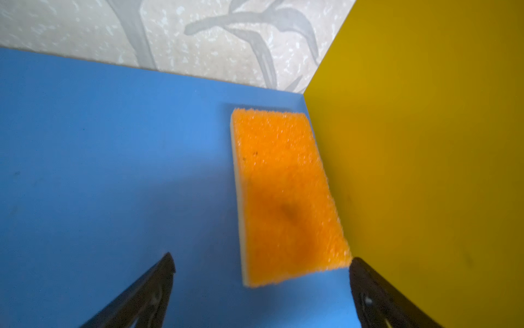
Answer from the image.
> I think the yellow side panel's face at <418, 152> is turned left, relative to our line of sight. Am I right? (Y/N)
Y
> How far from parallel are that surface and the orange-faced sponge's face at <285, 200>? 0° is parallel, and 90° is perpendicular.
88°
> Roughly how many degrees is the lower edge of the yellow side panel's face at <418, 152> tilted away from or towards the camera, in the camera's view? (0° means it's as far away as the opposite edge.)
towards the camera by 3°
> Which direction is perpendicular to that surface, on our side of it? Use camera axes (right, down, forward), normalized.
x=-0.95, y=-0.02, z=-0.30
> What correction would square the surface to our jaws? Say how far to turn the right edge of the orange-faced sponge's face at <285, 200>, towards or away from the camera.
turn it towards the camera by 14°
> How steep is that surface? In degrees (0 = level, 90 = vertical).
1°
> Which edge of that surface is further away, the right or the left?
the right edge
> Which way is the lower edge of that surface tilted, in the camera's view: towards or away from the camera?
towards the camera
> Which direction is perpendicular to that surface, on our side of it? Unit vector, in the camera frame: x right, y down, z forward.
x=0.25, y=-0.43, z=-0.87
